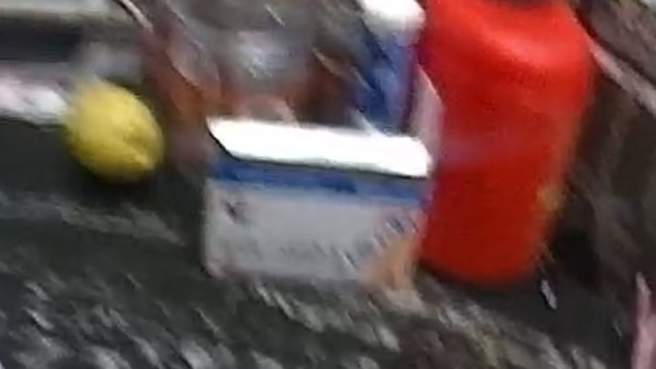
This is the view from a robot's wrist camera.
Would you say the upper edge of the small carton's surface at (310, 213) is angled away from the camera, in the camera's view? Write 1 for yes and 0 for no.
0
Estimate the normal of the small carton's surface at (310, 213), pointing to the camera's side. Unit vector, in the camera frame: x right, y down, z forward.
x=0.12, y=0.58, z=-0.81
